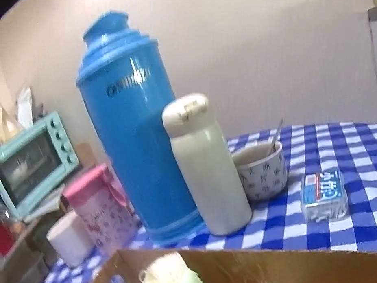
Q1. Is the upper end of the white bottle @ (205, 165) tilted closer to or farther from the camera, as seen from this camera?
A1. Closer.

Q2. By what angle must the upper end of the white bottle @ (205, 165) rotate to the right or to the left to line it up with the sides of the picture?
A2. Turn it 23° right.

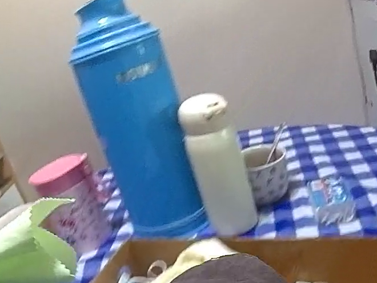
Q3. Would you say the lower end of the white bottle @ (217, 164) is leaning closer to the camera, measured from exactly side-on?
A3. No.

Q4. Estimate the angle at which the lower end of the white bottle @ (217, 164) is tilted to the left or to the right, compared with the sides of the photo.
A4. 15° right.

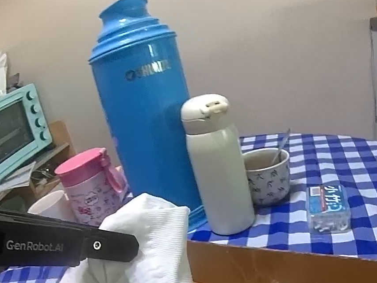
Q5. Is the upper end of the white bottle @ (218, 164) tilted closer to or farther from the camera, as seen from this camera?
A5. Closer.

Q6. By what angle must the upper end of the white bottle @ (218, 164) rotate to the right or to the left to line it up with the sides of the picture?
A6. Turn it 12° right.

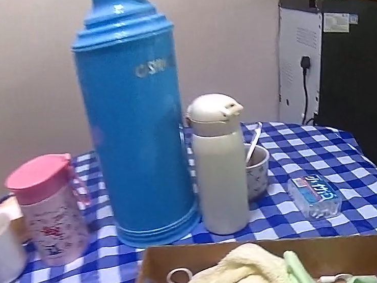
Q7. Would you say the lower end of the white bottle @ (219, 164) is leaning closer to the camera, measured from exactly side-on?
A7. No.

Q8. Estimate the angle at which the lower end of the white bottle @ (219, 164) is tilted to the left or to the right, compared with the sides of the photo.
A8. 8° right.

